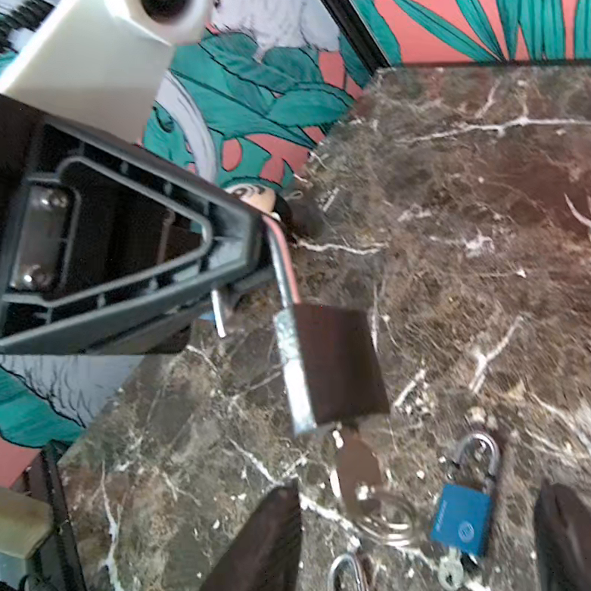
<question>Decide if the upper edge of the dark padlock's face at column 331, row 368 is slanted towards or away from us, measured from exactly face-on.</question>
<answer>Away</answer>
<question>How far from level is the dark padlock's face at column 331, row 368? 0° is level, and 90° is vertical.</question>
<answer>68°</answer>
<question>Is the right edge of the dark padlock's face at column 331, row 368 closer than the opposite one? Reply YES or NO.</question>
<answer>NO</answer>
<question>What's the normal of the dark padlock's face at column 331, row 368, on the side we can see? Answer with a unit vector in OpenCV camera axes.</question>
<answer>(0.45, -0.40, -0.80)</answer>
